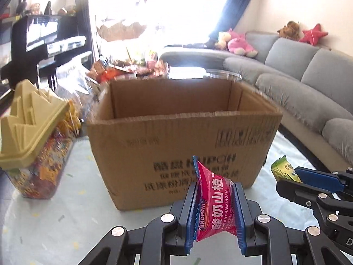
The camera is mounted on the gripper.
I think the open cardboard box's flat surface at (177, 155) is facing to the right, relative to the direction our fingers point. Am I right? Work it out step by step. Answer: Normal (right, down, forward): x=0.21, y=0.52, z=-0.83
Fingers: x=0.21, y=-0.19, z=0.96
Result: yes
